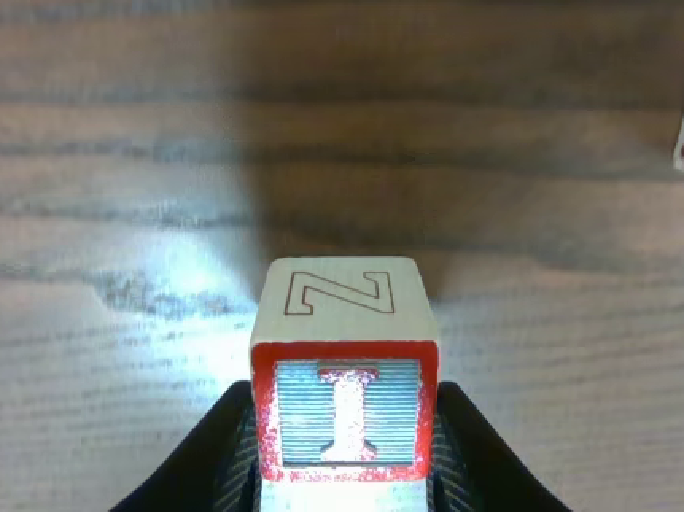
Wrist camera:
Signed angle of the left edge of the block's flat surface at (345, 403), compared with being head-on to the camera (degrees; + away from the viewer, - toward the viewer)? -1
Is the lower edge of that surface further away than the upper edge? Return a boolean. true
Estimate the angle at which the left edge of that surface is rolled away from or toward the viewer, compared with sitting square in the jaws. 0°
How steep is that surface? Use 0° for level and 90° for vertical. 6°
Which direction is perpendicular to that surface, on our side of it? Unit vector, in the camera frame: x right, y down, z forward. [0.00, 0.34, -0.94]
